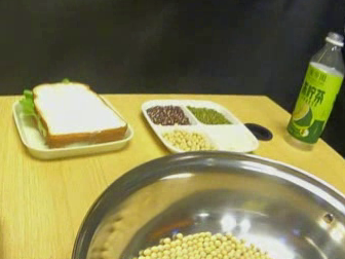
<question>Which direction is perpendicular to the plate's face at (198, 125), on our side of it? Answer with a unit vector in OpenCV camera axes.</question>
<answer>[0.16, -0.84, -0.51]</answer>
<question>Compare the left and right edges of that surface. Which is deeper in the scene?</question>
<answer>right</answer>
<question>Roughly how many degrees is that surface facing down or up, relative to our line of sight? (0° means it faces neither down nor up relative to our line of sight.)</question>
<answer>up by 60°</answer>
